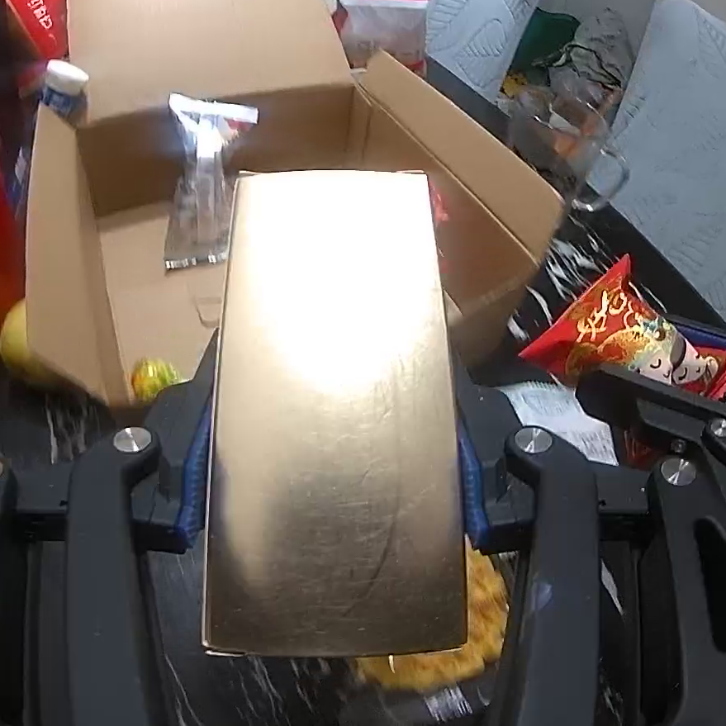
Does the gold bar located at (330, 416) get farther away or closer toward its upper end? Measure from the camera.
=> Farther away.
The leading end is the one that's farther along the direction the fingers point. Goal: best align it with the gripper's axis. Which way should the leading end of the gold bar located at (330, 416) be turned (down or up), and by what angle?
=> Turn it down by 41°.
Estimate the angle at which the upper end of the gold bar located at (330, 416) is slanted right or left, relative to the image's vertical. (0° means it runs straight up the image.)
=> 0°.
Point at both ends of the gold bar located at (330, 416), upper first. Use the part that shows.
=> (331, 171) and (329, 656)
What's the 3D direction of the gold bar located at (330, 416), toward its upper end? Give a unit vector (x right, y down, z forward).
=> [-0.02, -0.96, 0.29]
